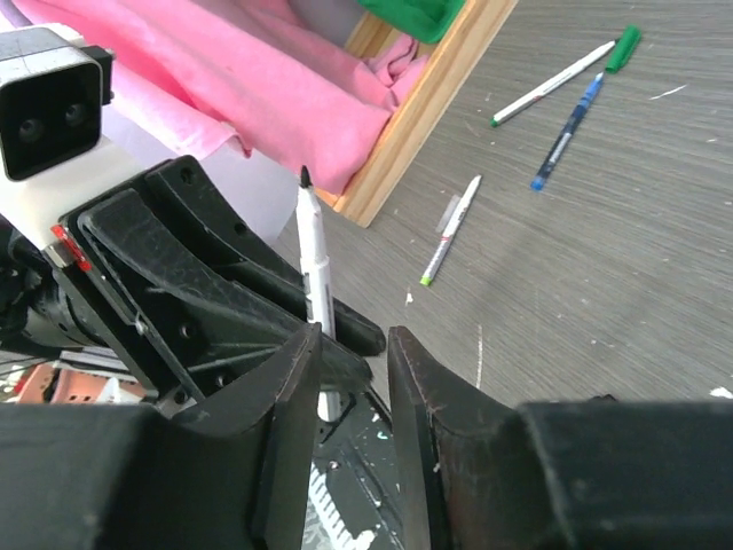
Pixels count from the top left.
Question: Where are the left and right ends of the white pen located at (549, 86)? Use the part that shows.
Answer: (490, 124) and (616, 42)

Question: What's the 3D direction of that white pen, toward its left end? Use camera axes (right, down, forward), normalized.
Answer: [-0.72, 0.38, 0.58]

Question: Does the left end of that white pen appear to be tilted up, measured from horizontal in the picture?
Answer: no

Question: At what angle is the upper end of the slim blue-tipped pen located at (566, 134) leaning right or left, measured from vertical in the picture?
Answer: right by 31°

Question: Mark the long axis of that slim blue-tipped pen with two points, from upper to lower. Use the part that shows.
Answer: (602, 73) and (533, 190)

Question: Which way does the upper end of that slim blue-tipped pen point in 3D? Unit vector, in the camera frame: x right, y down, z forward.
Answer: [0.50, -0.87, -0.07]

